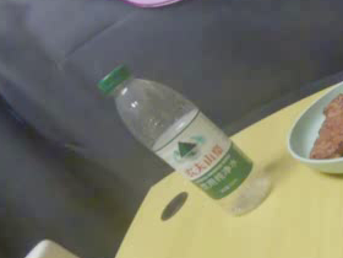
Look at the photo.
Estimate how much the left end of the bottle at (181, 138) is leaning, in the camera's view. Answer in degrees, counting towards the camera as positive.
5
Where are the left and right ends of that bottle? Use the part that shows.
(110, 73) and (256, 206)
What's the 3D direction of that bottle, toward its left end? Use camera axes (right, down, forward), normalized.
x=-0.69, y=-0.72, z=-0.04
